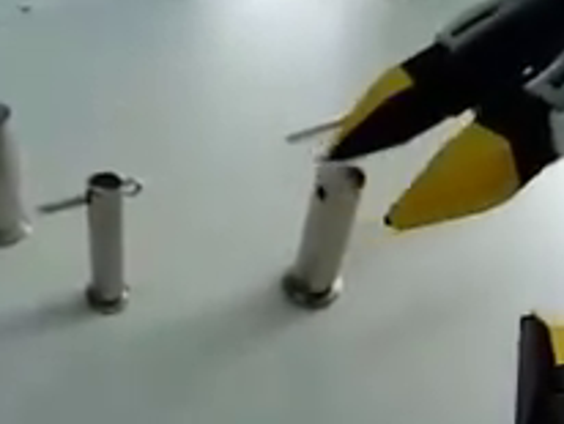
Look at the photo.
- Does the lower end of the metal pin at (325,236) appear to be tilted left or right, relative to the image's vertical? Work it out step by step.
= Ends: lower (305,307); upper (342,163)
Result: Left.
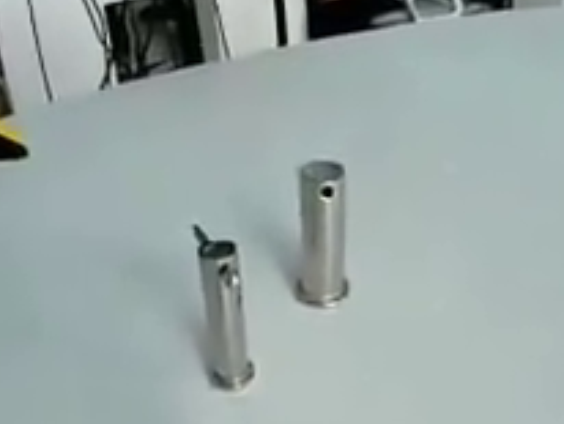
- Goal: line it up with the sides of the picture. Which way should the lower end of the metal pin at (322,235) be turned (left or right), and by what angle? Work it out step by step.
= Ends: lower (322,307); upper (320,162)
Result: Turn it 1° left.
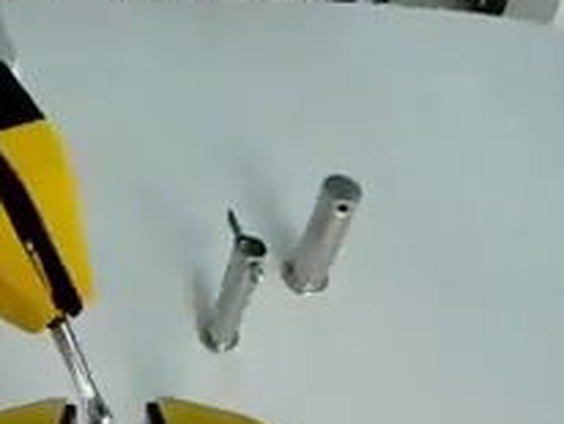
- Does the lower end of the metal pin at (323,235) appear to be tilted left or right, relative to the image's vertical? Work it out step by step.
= Ends: lower (297,292); upper (347,176)
Result: Left.
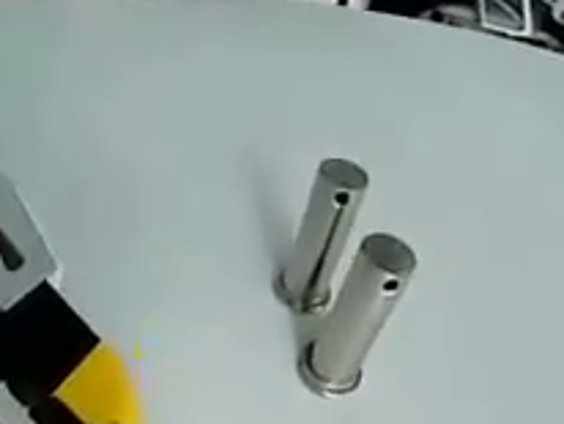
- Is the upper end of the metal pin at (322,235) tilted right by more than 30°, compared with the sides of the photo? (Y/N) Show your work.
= Ends: upper (347,161); lower (295,309)
Result: N
